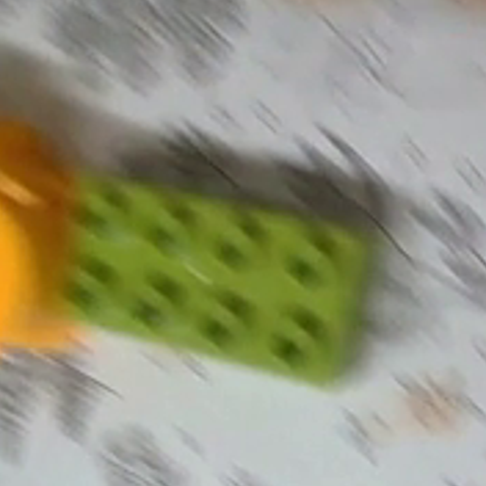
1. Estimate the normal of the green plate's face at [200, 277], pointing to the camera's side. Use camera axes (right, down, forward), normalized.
x=-0.42, y=0.00, z=-0.91
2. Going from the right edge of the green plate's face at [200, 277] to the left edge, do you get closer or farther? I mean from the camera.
Farther
